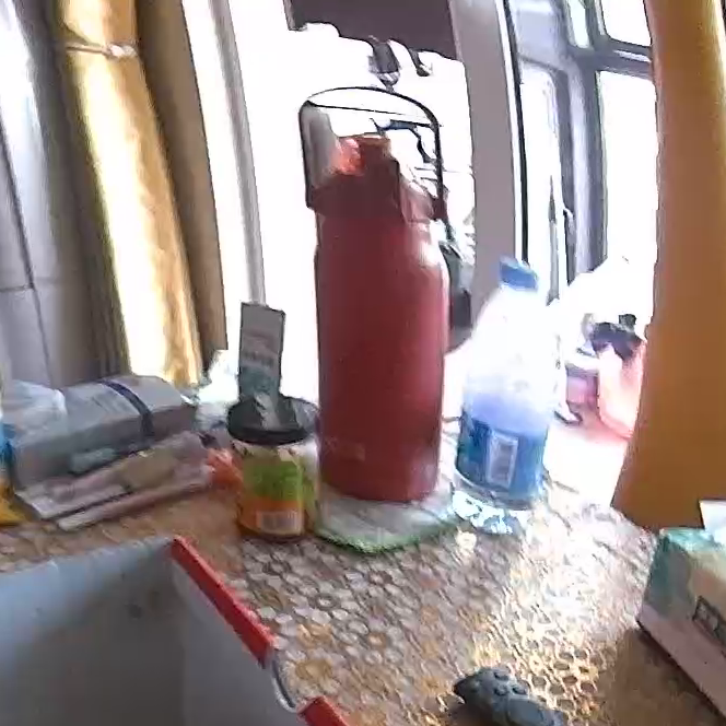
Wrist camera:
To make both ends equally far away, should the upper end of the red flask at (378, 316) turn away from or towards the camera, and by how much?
Turn it 7 degrees away from the camera.
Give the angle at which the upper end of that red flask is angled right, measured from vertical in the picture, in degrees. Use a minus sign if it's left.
-2
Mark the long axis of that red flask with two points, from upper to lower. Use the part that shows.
(362, 135) and (378, 500)
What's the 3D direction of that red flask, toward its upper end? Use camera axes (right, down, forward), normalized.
(0.03, -0.98, -0.17)
